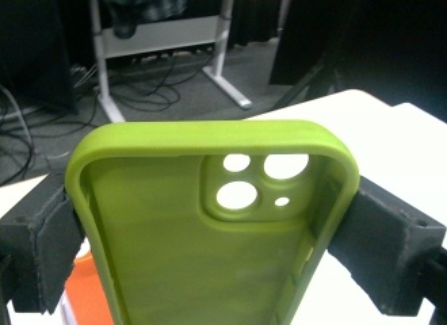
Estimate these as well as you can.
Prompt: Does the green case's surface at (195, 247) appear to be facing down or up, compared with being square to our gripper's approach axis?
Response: Down

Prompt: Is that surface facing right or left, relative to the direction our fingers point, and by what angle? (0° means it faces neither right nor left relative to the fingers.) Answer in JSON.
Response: {"direction": "right", "degrees": 2}

